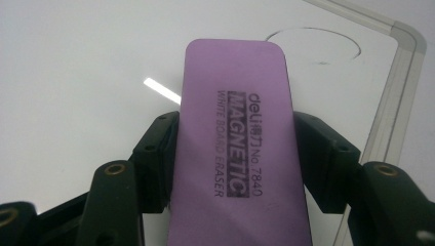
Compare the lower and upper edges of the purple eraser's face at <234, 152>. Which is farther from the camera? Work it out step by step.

Normal (right, down, forward): x=0.00, y=-0.43, z=-0.90
Result: Upper.

